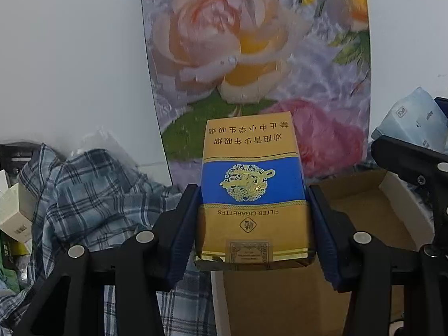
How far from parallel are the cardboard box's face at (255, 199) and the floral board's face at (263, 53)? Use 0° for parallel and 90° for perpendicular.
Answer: 61 degrees
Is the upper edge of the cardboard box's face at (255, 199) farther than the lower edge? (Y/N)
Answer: Y
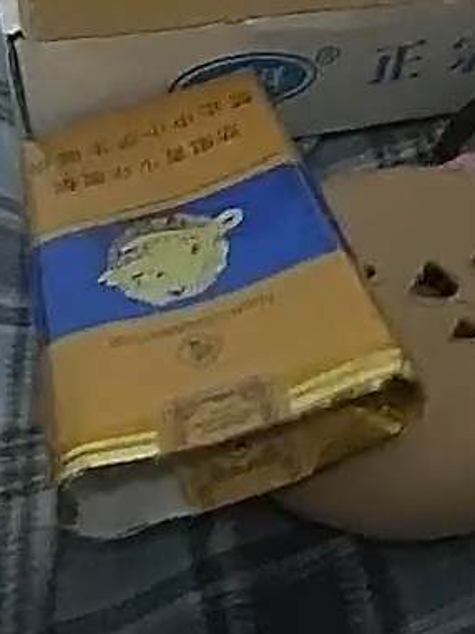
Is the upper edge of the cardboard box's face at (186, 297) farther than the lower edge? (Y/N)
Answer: Y
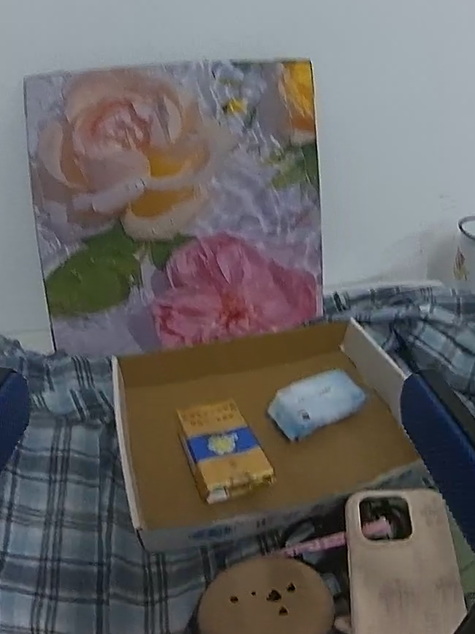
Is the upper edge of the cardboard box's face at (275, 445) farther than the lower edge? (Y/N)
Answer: Y
